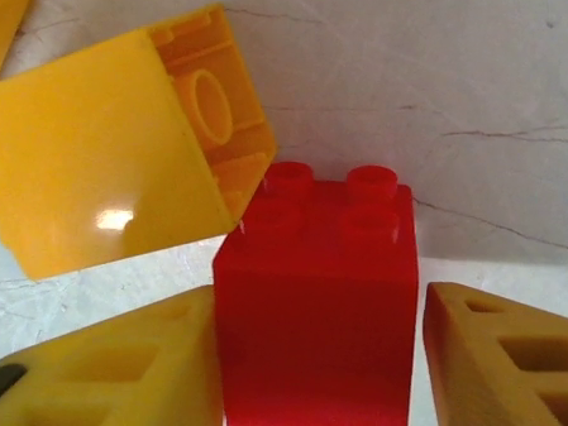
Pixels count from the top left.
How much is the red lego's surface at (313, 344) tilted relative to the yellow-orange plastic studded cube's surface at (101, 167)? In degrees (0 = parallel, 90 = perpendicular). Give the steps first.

Normal (right, down, forward): x=-0.16, y=0.47, z=-0.87
Other normal: x=-0.20, y=0.48, z=-0.86
Result: 2 degrees

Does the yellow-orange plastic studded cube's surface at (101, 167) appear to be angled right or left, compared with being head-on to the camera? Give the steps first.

Normal (right, down, forward): x=-0.20, y=0.48, z=-0.86
Result: left

